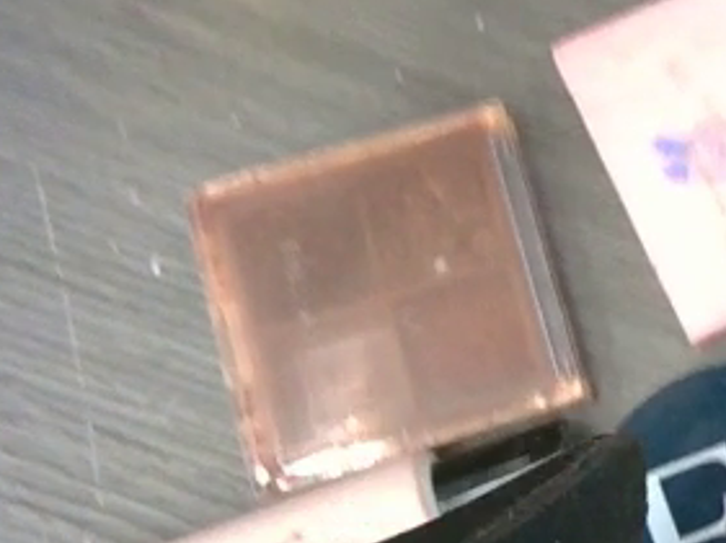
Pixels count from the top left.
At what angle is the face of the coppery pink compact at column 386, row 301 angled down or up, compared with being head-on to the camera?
11 degrees up

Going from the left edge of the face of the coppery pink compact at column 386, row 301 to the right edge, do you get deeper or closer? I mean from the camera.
closer

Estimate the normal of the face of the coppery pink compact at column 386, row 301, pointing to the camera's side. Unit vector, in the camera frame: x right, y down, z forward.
(-0.39, -0.20, -0.90)

